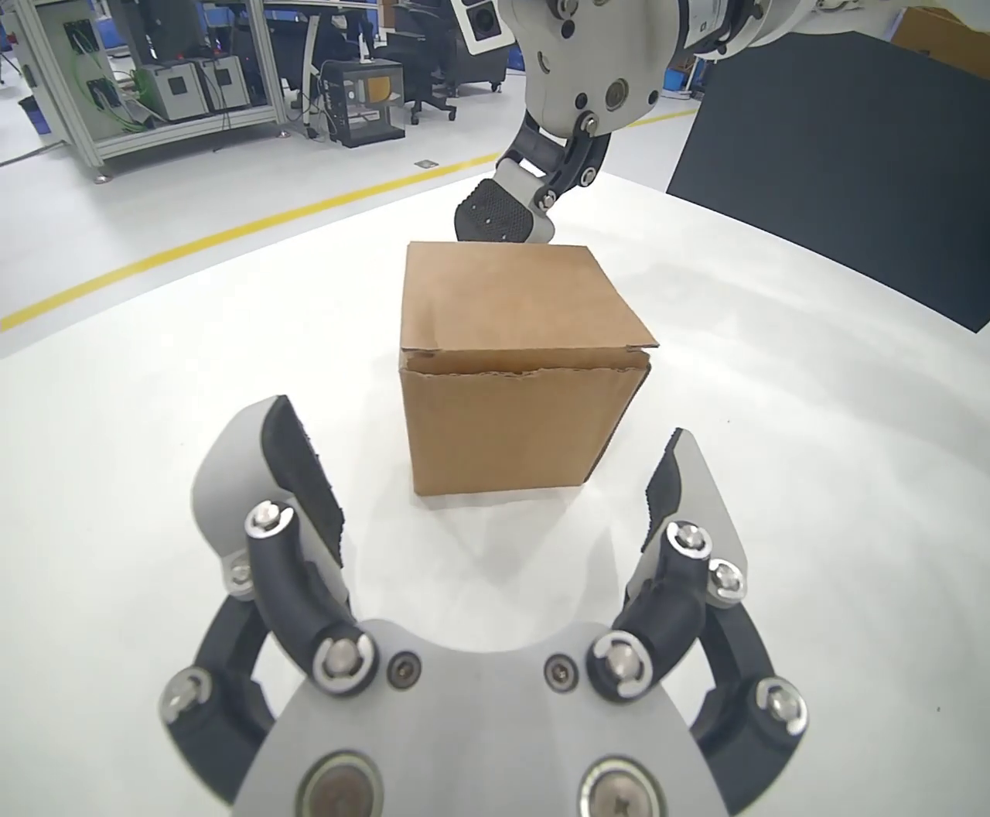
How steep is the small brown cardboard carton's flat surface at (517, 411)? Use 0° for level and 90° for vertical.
90°
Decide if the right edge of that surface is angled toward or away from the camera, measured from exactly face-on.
away from the camera
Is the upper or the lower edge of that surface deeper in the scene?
the lower edge
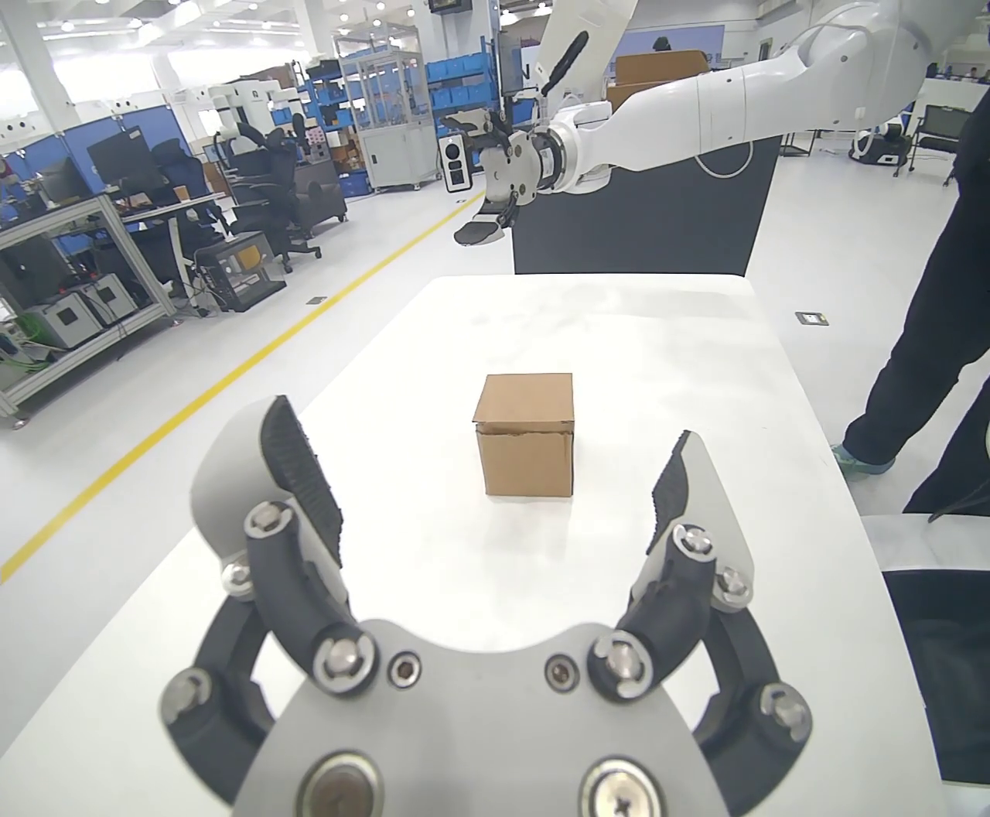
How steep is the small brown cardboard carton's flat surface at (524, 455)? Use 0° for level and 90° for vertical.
85°
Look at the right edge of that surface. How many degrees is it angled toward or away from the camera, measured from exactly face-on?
toward the camera by 8°
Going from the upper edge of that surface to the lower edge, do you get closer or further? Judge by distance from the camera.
further
